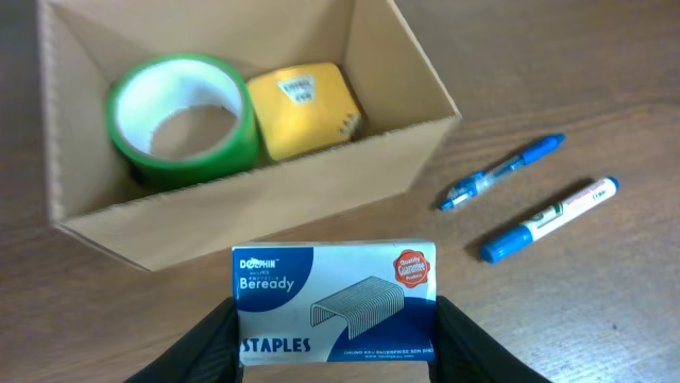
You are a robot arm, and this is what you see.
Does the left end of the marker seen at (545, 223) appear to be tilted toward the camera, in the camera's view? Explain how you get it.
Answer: Ends: left (482, 259); right (618, 181)
Axis, right to left (right, down, forward): [-0.89, 0.39, -0.26]
Result: yes
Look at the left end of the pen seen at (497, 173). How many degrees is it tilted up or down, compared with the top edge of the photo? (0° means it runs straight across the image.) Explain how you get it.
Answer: Ends: left (438, 205); right (565, 136)
Result: 28 deg down
